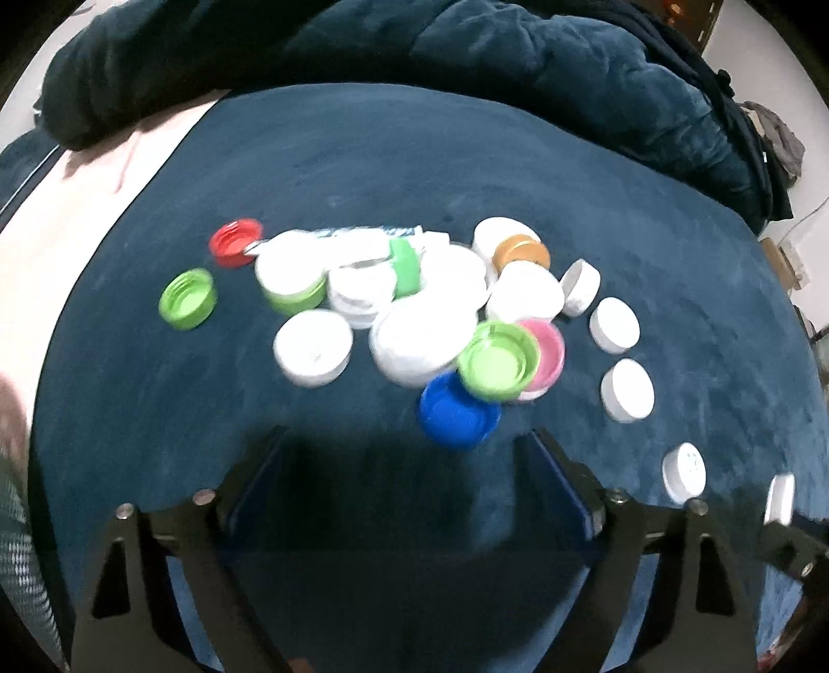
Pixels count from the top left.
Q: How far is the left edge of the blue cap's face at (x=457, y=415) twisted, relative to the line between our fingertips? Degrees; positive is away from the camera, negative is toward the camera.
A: -5
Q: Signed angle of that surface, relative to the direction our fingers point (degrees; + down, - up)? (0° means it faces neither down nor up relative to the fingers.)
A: -42
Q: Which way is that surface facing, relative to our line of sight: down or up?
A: up
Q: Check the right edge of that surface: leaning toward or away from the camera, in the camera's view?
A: away
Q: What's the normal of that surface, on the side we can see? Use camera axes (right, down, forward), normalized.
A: [0.11, -0.47, -0.88]
